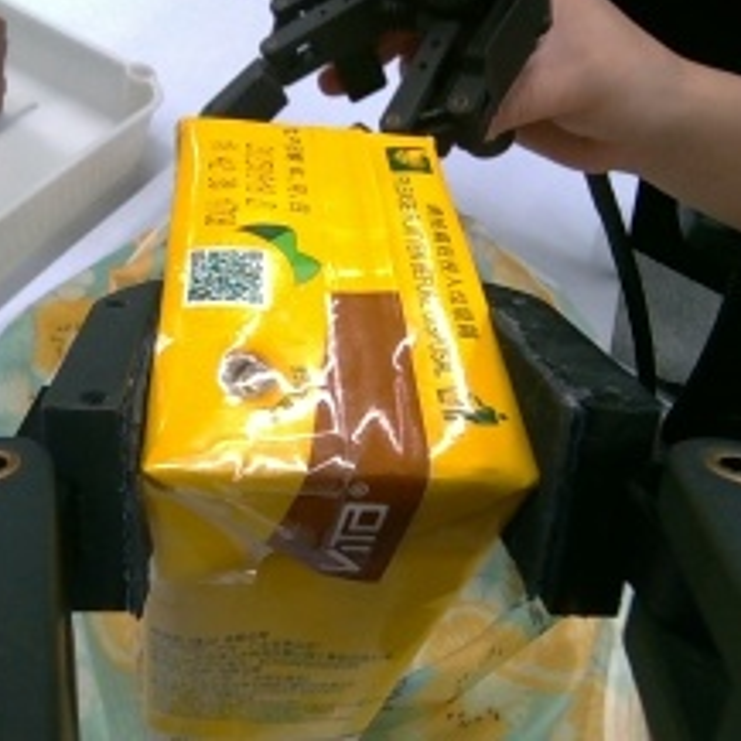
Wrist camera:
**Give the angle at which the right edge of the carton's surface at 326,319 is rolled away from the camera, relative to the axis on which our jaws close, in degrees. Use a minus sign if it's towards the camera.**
5

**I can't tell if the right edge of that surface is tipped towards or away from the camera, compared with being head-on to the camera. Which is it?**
away

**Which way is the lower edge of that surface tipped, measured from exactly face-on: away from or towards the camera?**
towards

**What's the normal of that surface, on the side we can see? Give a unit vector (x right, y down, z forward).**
(0.22, -0.61, -0.76)

